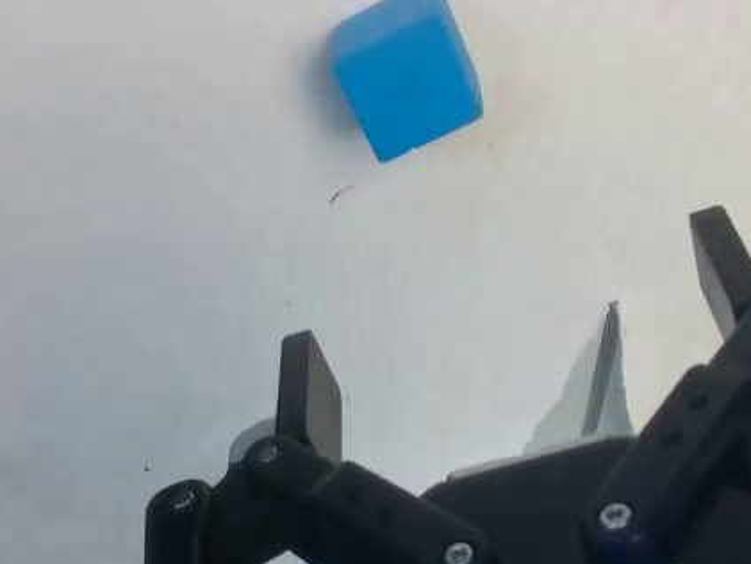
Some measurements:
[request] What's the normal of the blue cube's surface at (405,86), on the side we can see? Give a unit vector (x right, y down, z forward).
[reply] (-0.03, 0.51, -0.86)
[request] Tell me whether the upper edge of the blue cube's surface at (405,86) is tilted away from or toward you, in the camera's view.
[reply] Toward.
